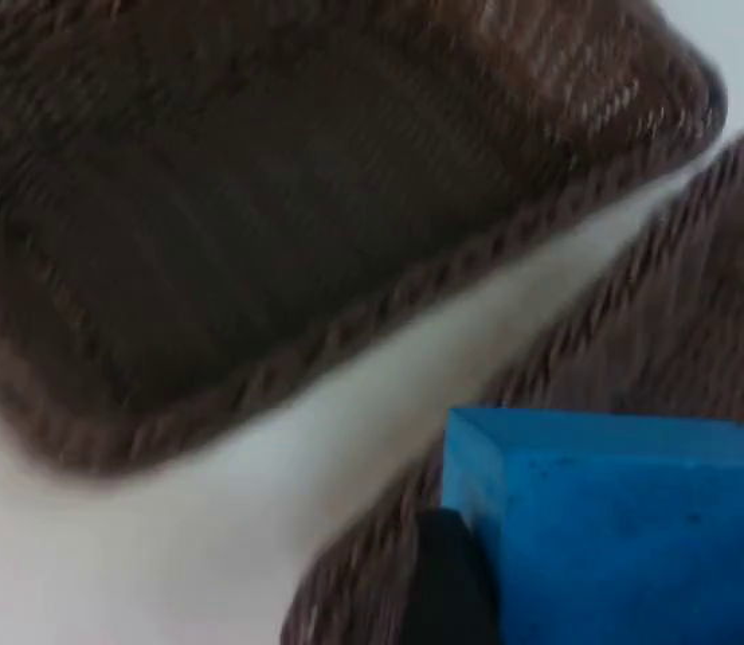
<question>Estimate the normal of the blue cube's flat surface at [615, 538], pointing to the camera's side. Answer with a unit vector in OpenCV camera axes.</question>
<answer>x=0.17, y=0.06, z=-0.98</answer>
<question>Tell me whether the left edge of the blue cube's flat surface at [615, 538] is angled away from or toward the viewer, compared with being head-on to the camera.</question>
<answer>Toward the viewer.</answer>
